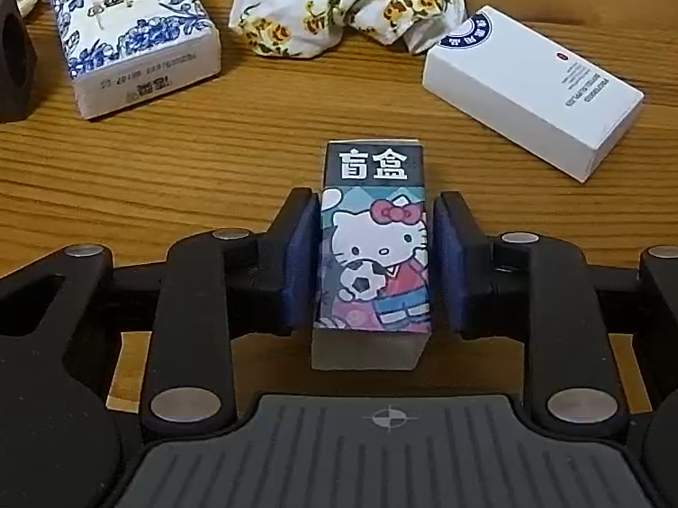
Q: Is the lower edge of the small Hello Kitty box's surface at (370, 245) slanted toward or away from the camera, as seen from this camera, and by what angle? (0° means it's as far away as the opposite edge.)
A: Toward the camera by 31 deg.
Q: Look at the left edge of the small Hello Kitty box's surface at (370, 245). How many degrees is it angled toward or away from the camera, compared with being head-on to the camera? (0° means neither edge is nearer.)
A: 0 deg.
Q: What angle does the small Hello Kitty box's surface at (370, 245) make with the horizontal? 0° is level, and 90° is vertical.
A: 1 deg.
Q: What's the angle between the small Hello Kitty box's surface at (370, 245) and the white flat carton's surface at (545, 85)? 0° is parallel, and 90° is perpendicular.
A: 1 deg.
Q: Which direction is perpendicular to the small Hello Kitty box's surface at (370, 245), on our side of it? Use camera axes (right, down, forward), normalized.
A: x=-0.04, y=-0.50, z=-0.87
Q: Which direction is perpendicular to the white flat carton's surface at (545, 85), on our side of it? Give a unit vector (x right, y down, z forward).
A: x=-0.06, y=-0.50, z=-0.86
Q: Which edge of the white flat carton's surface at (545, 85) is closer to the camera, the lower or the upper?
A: The lower edge.
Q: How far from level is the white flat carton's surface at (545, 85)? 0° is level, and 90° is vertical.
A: 2 deg.
